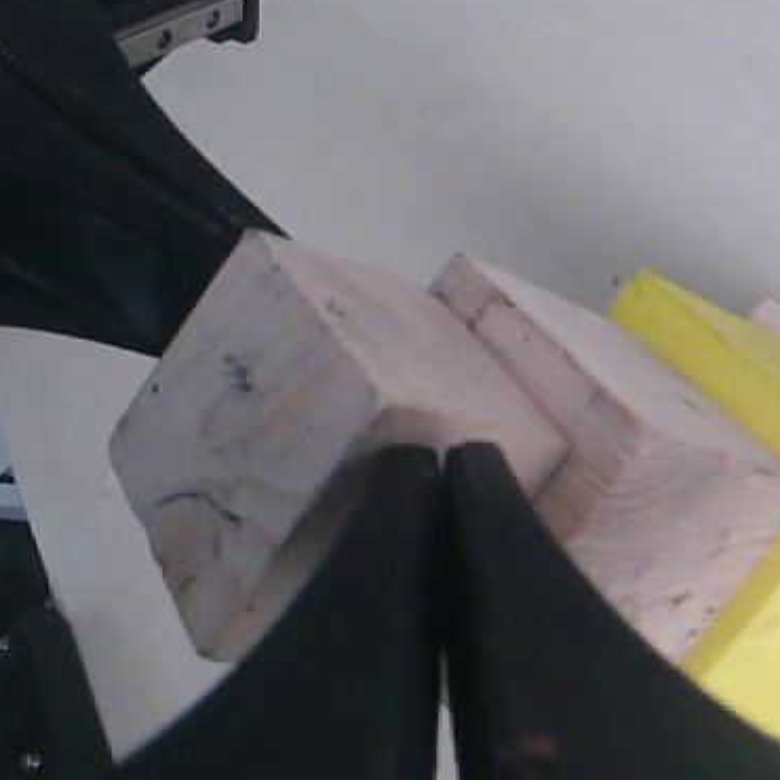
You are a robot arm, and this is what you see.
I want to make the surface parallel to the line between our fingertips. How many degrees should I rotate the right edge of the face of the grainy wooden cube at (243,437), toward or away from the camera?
turn it 43° away from the camera
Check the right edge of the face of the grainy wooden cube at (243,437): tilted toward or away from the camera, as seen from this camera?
toward the camera
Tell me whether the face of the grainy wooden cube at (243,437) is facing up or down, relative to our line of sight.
up
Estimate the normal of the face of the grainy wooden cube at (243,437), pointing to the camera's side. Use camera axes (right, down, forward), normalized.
(-0.69, -0.17, -0.71)
